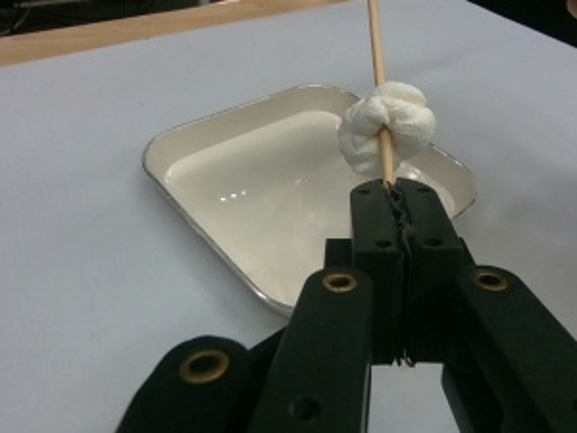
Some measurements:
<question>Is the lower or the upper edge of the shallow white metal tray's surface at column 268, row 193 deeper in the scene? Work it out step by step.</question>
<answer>Normal (right, down, forward): x=0.03, y=-0.68, z=-0.73
Result: the upper edge</answer>
